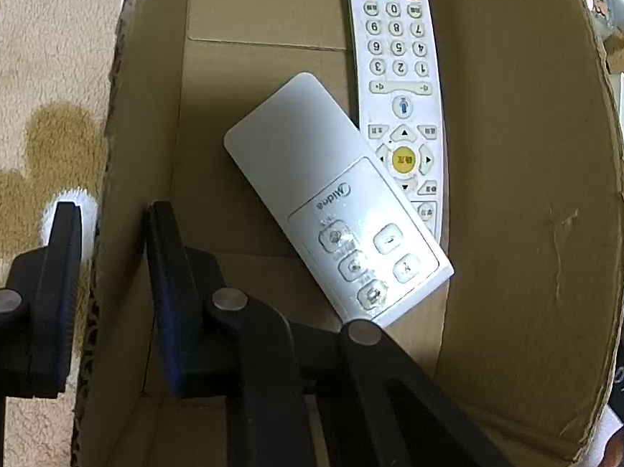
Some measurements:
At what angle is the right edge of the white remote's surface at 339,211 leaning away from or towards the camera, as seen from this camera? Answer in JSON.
{"direction": "away", "degrees": 3}
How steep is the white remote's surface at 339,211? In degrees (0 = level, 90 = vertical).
13°.
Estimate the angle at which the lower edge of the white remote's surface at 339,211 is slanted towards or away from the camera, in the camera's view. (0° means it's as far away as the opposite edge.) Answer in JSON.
{"direction": "none", "degrees": 0}
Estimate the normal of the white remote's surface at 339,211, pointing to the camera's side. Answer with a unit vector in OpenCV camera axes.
[-0.01, 0.05, -1.00]
